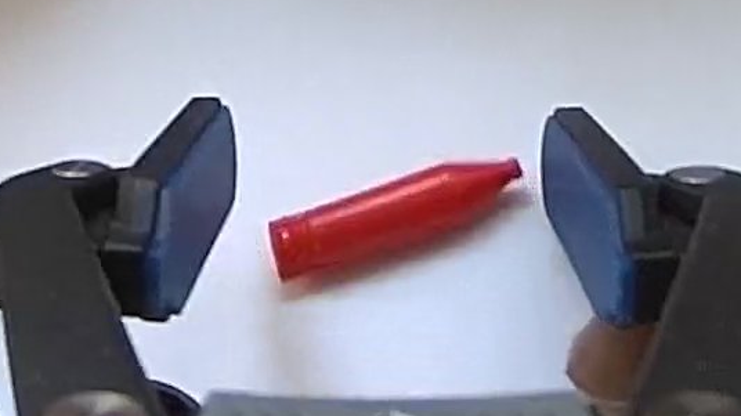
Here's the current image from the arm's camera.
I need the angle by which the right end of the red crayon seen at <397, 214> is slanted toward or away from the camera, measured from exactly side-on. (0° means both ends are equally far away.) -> toward by 1 degree
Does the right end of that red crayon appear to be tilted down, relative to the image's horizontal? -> no
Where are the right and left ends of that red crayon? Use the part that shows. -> <521, 169> and <271, 256>
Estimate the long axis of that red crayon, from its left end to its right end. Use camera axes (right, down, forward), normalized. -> x=0.94, y=-0.33, z=-0.05
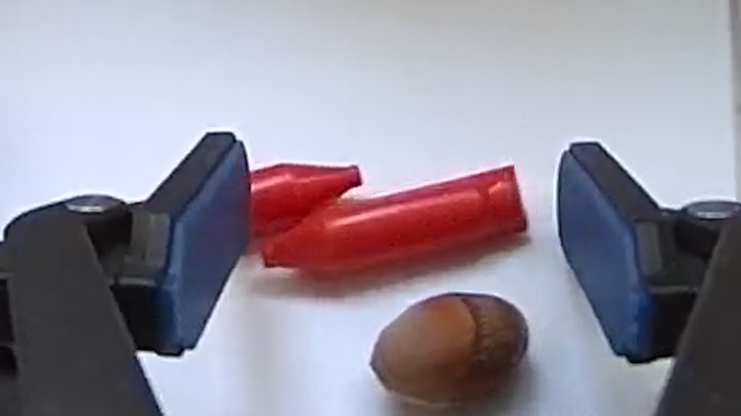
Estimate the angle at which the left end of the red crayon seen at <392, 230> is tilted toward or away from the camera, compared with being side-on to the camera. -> away by 1 degree
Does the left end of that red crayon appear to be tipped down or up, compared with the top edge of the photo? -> down
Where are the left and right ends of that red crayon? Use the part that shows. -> <262, 258> and <522, 200>
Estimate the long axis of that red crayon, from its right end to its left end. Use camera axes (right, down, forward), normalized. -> x=-0.98, y=0.22, z=0.03
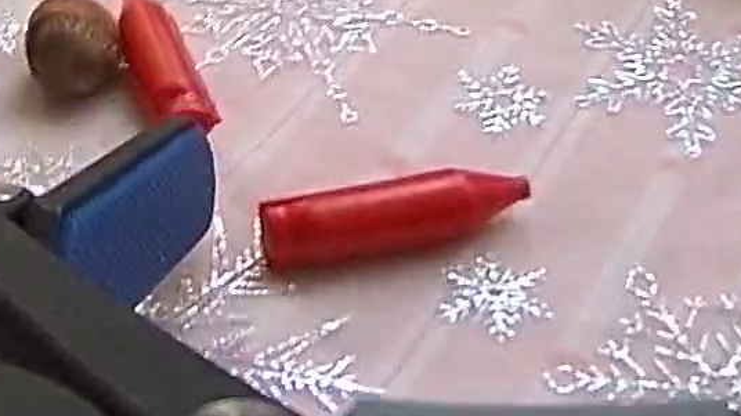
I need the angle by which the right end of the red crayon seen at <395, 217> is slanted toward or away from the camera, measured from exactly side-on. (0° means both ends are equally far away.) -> away by 12 degrees
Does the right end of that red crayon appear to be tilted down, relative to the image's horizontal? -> no
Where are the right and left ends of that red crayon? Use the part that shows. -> <530, 188> and <260, 242>
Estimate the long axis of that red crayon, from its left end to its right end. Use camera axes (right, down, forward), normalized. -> x=0.96, y=-0.20, z=0.19
